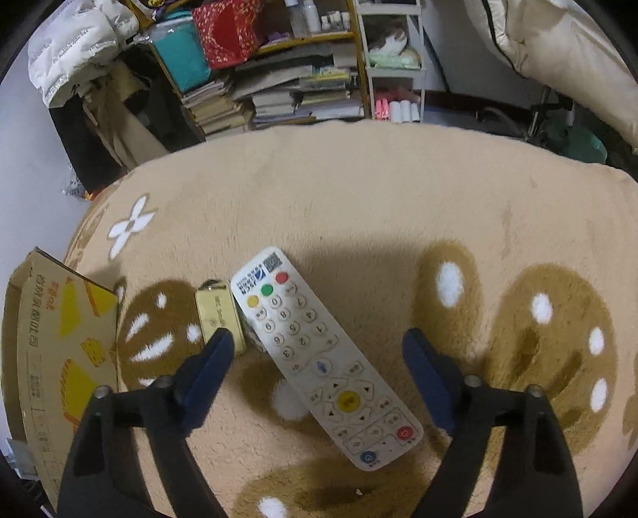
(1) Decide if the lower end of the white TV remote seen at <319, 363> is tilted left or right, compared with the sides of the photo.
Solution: right
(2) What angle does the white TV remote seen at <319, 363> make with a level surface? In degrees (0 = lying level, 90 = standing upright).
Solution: 5°
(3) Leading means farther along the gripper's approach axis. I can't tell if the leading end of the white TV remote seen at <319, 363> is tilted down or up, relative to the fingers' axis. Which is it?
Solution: up
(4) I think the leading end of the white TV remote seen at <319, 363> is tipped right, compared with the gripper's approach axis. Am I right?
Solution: no
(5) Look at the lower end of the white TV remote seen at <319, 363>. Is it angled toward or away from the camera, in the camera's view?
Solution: toward
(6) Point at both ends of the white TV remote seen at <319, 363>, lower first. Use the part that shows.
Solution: <397, 460> and <249, 257>
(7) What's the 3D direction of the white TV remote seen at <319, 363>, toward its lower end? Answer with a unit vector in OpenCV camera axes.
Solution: [0.57, 0.70, -0.44]
